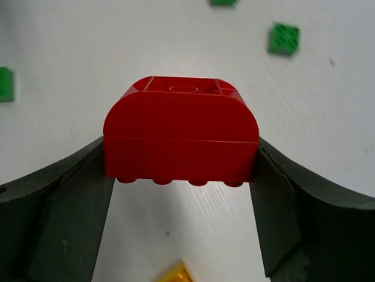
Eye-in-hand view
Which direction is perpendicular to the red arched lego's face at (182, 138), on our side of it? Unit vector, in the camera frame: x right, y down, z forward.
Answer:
x=0.00, y=0.38, z=-0.92
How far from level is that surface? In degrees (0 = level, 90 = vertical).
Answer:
31°.
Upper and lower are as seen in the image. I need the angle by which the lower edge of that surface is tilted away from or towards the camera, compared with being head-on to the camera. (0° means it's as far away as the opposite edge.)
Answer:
Away by 22°.
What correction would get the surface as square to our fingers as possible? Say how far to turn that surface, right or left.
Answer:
Turn it left by 2°.
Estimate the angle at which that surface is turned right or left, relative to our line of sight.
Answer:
Left by 1°.
